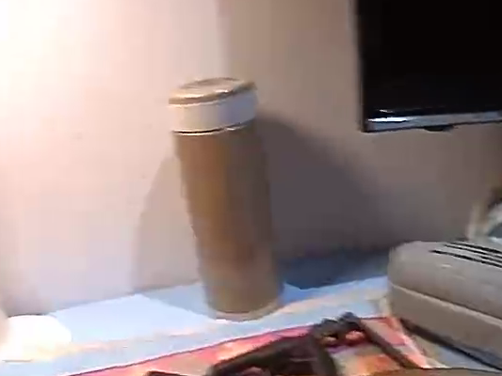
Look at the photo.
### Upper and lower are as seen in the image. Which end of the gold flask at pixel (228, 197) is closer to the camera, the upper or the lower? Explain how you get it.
Ends: lower (246, 318); upper (213, 77)
Axis, upper to lower (right, down, forward): [0.11, 0.93, 0.35]
Result: Upper

